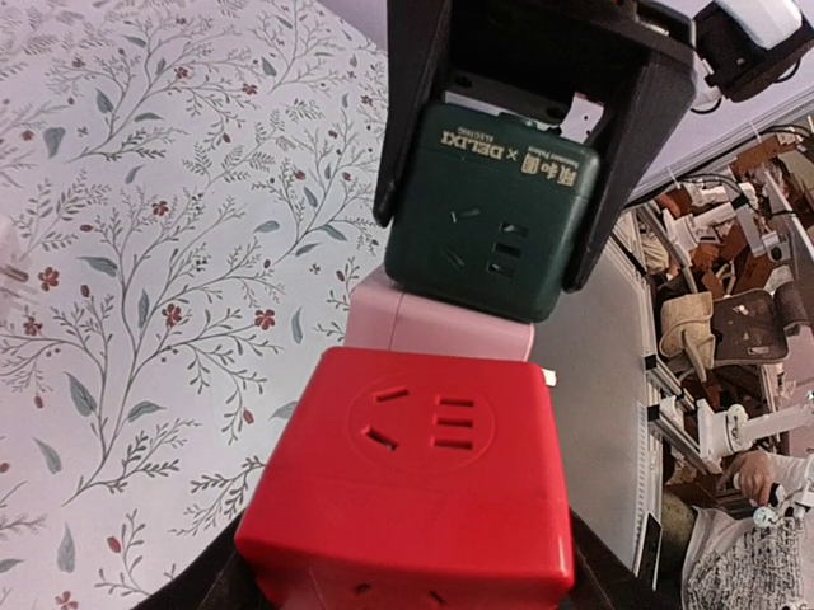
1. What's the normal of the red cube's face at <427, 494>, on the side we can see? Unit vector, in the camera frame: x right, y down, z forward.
(0.01, -0.86, -0.51)
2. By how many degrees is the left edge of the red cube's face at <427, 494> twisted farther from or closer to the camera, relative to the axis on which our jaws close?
0 degrees
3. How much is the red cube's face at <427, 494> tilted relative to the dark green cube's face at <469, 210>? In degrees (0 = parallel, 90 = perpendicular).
80 degrees
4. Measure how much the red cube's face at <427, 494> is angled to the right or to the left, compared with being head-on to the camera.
3 degrees right
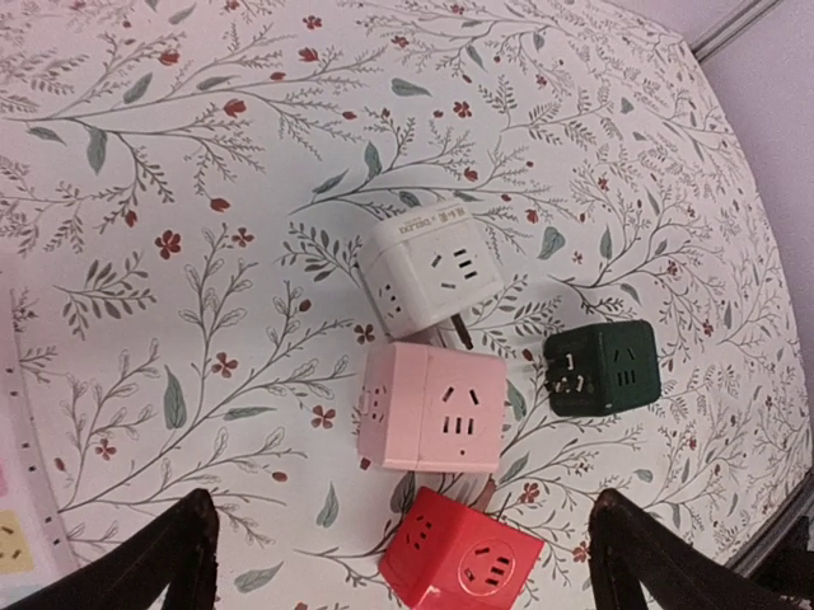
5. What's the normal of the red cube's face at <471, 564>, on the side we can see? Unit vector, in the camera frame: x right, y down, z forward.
(0.31, -0.22, -0.92)
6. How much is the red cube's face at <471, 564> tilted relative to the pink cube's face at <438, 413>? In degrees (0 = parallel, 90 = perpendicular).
0 degrees
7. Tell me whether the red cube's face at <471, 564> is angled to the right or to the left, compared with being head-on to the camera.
right
